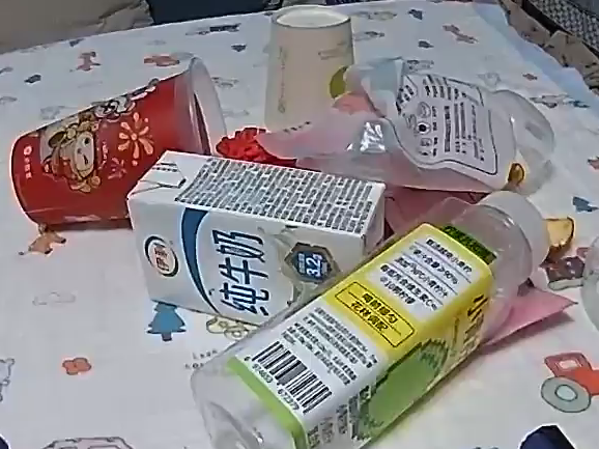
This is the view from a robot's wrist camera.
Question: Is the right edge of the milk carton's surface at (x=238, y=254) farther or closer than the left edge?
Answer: Closer

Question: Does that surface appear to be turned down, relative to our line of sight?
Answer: Yes

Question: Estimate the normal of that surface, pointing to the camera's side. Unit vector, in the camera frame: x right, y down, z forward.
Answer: [-0.32, 0.56, -0.76]

